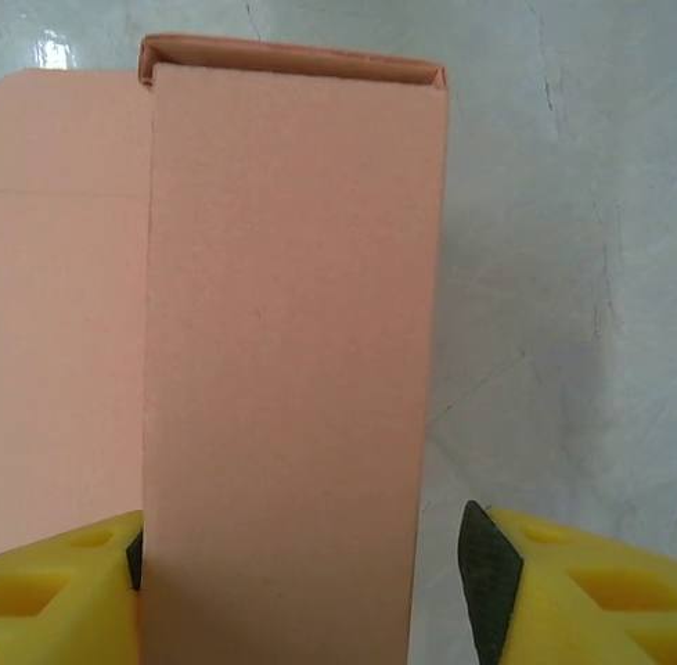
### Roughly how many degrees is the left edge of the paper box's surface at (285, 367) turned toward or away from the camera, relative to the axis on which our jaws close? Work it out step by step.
Normal (right, down, forward): [0.12, 0.08, -0.99]
Line between the fingertips: [1.00, -0.01, 0.04]
Result: Toward the camera by 4 degrees

